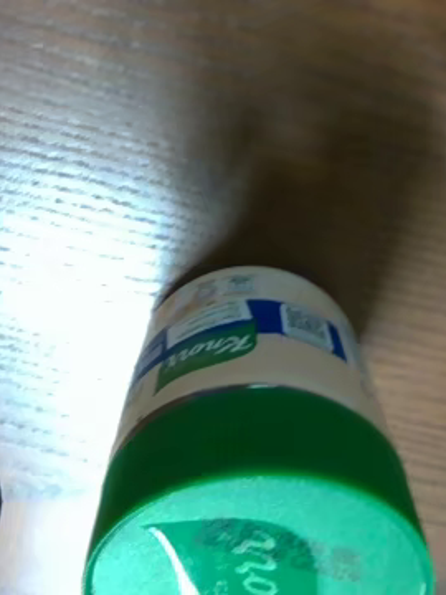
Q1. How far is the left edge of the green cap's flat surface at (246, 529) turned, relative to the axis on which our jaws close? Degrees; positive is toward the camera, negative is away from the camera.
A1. 3

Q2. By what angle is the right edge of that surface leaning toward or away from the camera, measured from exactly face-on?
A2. 3 degrees away

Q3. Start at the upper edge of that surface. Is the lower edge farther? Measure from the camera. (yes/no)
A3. Yes

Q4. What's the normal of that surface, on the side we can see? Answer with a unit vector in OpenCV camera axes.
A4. [0.00, 0.32, -0.95]

